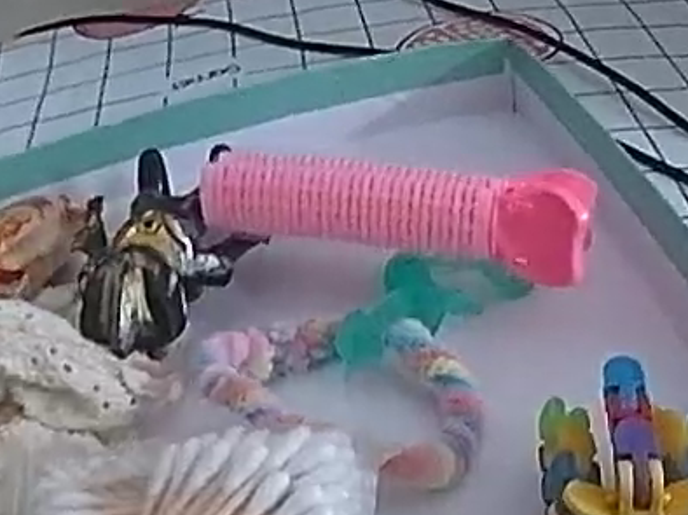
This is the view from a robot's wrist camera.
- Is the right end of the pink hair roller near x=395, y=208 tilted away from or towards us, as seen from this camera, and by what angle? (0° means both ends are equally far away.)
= 15 degrees towards
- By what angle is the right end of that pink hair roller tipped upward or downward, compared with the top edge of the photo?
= 8 degrees down
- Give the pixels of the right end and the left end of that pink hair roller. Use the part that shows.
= x=590, y=239 and x=199, y=187
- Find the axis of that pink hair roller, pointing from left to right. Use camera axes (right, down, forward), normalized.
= (0.95, 0.13, -0.29)
